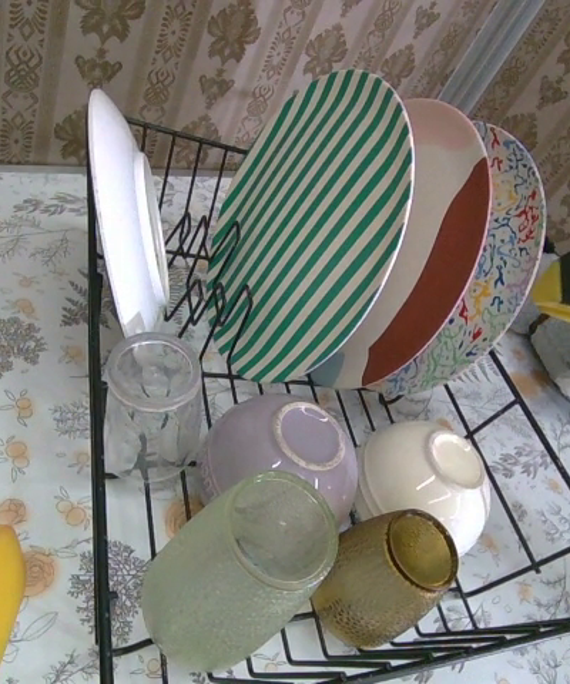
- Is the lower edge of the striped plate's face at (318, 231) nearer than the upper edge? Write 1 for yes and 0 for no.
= 1
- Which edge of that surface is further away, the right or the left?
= left
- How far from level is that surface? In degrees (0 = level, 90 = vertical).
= 78°
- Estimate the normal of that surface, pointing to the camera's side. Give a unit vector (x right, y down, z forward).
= x=-0.78, y=-0.20, z=-0.59
